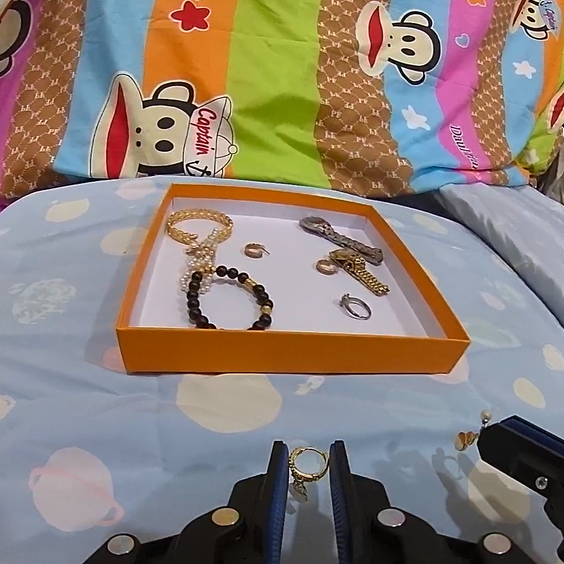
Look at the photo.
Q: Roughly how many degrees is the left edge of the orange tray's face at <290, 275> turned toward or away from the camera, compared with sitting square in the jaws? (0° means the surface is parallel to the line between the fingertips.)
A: Toward by 13 deg
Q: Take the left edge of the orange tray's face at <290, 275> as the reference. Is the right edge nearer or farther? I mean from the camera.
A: Farther
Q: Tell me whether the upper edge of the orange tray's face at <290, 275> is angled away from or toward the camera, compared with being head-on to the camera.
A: Away
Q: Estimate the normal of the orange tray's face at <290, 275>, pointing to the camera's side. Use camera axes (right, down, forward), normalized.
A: [0.18, -0.79, -0.58]
